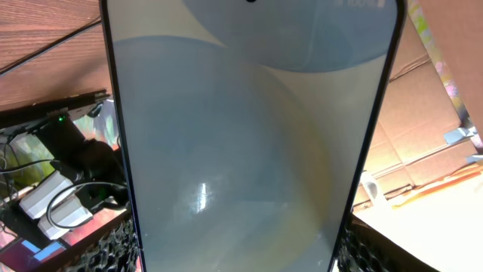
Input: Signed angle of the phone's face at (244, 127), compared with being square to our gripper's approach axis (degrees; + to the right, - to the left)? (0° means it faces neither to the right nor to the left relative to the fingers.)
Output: 0
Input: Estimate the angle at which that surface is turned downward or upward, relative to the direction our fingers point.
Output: 7° up
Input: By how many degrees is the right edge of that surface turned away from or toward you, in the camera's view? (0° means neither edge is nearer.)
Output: 0°
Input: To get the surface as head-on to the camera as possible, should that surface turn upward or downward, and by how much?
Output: turn it 17° up
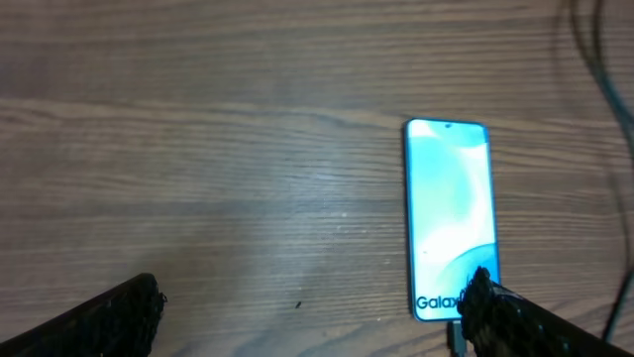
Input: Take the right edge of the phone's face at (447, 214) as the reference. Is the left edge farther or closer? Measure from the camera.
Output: closer
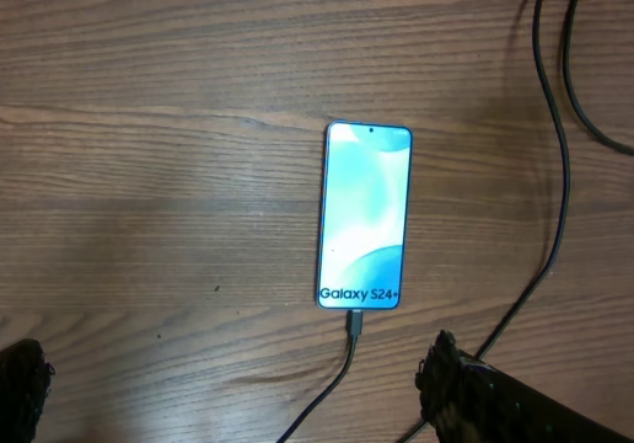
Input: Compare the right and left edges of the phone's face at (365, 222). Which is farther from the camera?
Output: right
